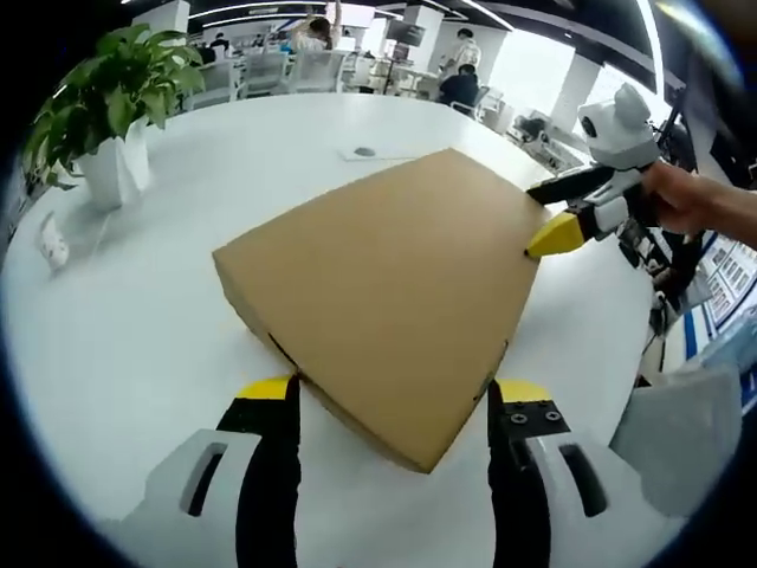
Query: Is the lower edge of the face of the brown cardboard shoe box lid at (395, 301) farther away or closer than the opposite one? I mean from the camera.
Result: Closer.
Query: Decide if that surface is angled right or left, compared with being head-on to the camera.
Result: Right.
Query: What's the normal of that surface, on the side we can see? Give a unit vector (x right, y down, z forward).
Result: x=0.17, y=-0.57, z=-0.80
